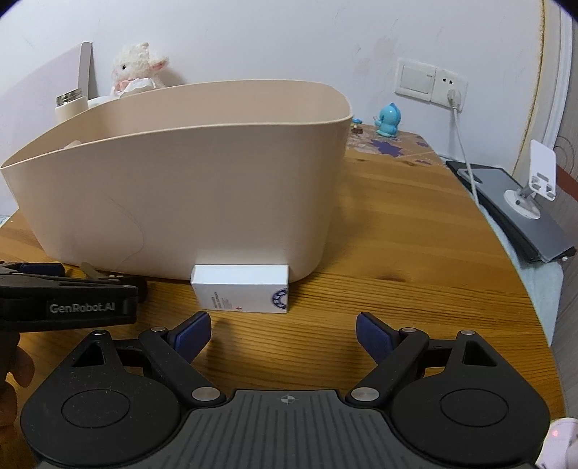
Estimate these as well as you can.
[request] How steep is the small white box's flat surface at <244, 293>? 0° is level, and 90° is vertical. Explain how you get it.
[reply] Normal (right, down, forward): [0.00, 0.63, -0.78]
Up: [0.03, -0.78, -0.63]
Result: 90°
